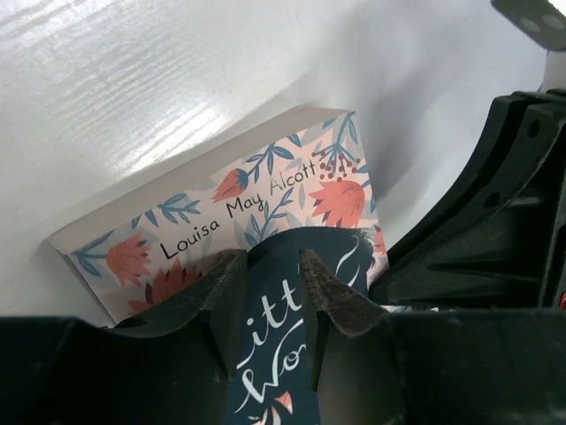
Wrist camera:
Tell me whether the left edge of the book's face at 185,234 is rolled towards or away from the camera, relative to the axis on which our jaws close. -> towards
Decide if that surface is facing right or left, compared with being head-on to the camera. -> right
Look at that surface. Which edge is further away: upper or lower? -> lower
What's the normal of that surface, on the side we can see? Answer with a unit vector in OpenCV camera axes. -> x=0.61, y=0.19, z=-0.77
